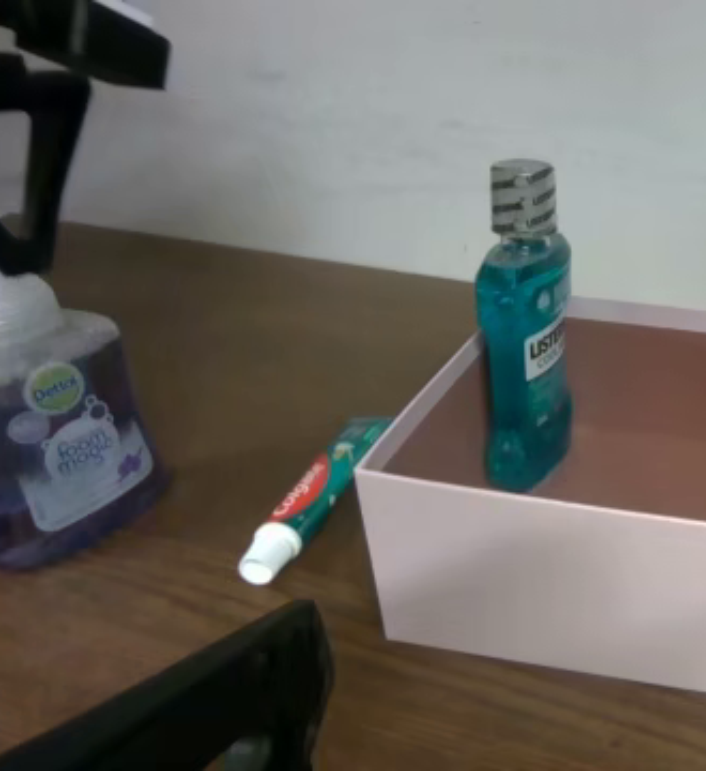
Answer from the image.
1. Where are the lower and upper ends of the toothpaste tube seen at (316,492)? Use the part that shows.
(249,581) and (377,411)
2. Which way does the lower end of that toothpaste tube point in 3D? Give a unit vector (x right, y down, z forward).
(-0.37, 0.46, -0.81)
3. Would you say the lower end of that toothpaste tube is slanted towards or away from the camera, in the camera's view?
towards
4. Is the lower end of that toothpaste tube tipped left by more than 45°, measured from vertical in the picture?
no
